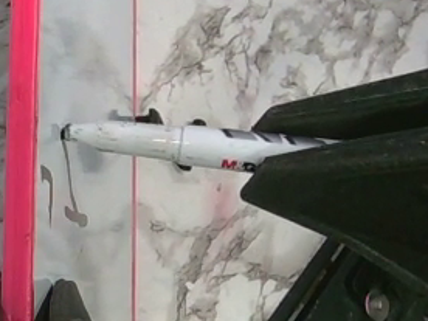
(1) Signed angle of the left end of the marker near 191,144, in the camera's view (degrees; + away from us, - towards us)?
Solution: 7
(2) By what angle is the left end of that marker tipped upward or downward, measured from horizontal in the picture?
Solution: up by 4°
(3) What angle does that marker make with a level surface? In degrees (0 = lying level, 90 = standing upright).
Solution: 44°
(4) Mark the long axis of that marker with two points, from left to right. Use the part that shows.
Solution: 62,136 and 330,154
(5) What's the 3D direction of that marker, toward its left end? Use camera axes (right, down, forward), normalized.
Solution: [-0.99, -0.09, 0.07]
